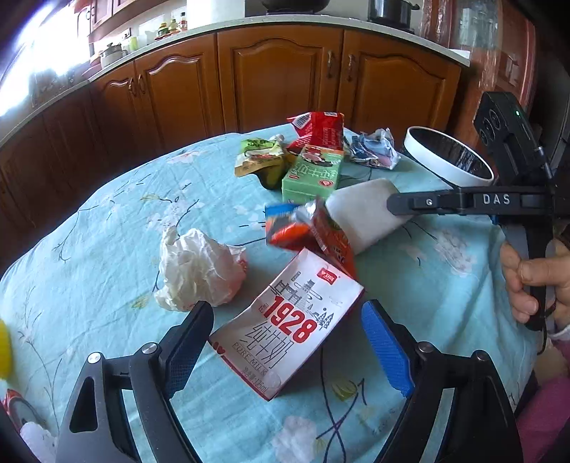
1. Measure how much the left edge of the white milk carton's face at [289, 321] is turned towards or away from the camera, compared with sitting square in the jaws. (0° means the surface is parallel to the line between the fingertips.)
Away by 9 deg.
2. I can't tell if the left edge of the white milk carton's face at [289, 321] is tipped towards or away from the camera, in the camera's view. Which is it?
Away.
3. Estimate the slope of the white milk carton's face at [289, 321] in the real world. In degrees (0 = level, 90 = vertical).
10 deg.
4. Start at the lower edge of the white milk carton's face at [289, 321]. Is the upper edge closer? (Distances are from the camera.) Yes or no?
No.
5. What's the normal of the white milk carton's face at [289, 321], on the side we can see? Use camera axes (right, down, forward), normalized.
[-0.16, -0.58, -0.80]
